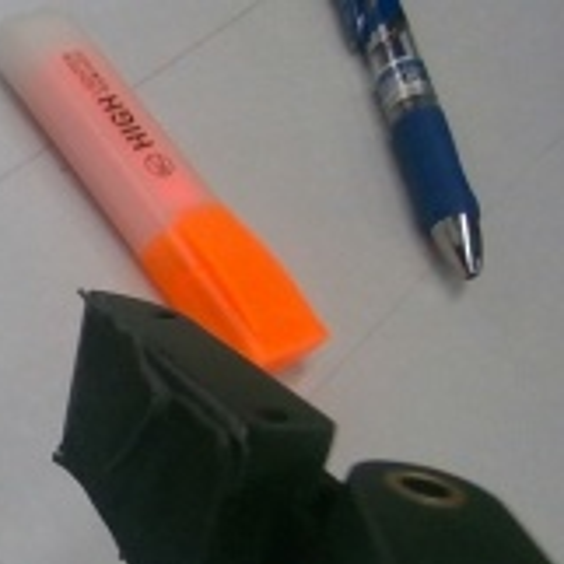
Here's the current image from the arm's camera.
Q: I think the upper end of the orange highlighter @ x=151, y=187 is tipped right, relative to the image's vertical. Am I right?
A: No.
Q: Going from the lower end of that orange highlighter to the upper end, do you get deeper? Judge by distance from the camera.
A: Yes.
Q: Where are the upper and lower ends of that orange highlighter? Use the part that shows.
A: x=11, y=16 and x=291, y=362
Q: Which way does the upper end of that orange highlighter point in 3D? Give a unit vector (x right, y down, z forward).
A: x=-0.58, y=-0.78, z=0.24
